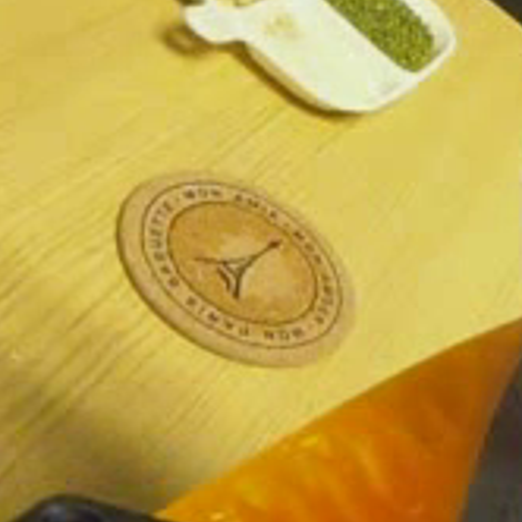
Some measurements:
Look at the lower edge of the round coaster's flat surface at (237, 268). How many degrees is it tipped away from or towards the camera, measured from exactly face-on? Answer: 37° towards
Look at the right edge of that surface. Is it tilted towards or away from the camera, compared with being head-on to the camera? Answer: away
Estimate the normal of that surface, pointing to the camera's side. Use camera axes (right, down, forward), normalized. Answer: [0.39, -0.57, -0.73]
